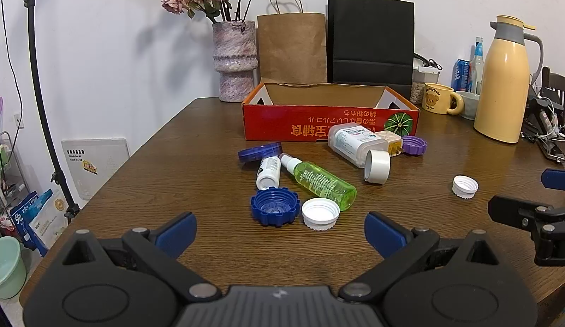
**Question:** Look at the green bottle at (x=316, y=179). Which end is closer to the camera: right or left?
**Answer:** the right end

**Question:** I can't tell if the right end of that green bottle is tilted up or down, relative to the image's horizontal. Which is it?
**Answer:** down

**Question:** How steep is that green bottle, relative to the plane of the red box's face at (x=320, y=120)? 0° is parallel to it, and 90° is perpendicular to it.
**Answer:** 51°

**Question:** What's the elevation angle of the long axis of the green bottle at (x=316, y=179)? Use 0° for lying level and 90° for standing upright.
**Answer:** 1°

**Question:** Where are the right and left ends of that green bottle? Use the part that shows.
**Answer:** (x=353, y=201) and (x=279, y=156)

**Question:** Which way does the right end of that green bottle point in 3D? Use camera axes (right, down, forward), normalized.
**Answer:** x=0.57, y=0.36, z=-0.74

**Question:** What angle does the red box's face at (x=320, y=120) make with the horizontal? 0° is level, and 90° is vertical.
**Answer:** 87°

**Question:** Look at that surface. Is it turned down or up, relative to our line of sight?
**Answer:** down

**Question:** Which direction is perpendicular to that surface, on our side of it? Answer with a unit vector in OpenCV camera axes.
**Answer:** x=-0.08, y=0.51, z=-0.86

